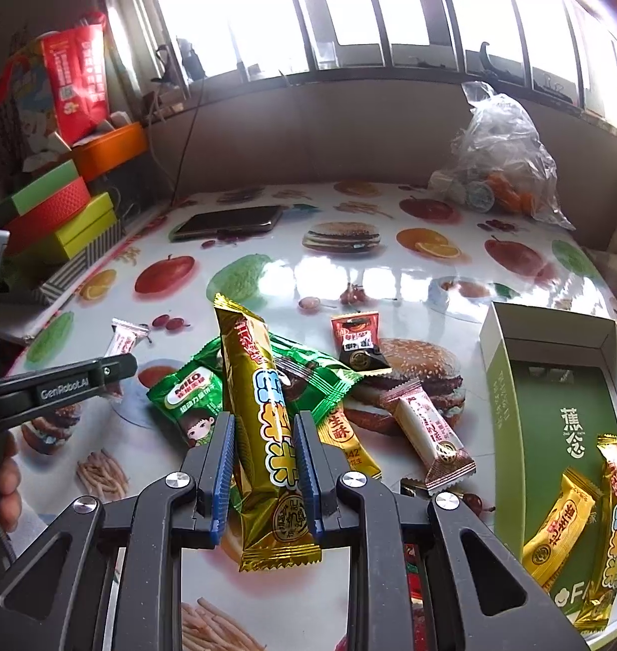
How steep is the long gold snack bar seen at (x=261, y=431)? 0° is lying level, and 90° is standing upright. 6°.
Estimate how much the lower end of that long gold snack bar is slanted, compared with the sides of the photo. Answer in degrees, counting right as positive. 10
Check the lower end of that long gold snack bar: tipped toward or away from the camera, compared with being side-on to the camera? Toward the camera.
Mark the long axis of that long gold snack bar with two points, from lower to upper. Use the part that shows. (x=286, y=569) and (x=238, y=290)
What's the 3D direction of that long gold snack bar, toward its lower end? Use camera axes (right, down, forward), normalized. x=0.25, y=0.72, z=-0.65
